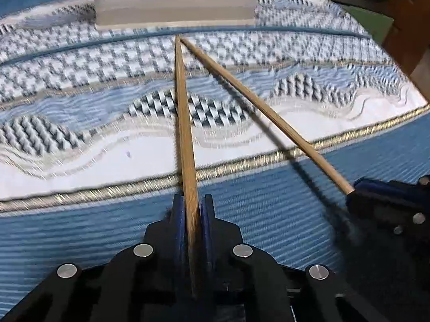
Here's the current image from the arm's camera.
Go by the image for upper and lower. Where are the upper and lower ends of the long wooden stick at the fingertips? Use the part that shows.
(177, 35) and (198, 296)

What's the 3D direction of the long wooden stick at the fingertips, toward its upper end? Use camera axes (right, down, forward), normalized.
[-0.13, -0.82, 0.56]

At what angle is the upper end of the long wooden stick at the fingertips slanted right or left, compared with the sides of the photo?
left by 5°

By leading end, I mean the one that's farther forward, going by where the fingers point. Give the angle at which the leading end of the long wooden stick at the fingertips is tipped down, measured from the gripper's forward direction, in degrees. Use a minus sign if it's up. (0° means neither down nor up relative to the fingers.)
-35

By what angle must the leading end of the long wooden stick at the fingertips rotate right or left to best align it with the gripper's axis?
turn it right by 6°

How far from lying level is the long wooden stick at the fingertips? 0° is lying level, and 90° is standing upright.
5°

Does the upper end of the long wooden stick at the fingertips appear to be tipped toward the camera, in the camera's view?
no

